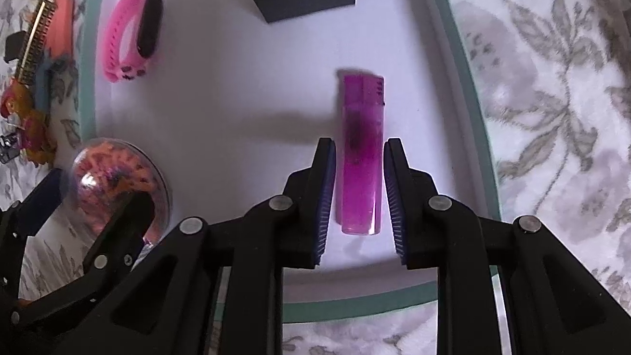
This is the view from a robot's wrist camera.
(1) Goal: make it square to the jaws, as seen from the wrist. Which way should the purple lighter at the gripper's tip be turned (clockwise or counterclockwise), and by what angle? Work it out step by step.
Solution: Ends: upper <365, 73>; lower <358, 234>
Axis, lower to upper (right, down, forward): x=0.05, y=-0.99, z=-0.15
Fingers: x=0.12, y=-0.58, z=0.80
Result: Turn it 3 deg CCW.
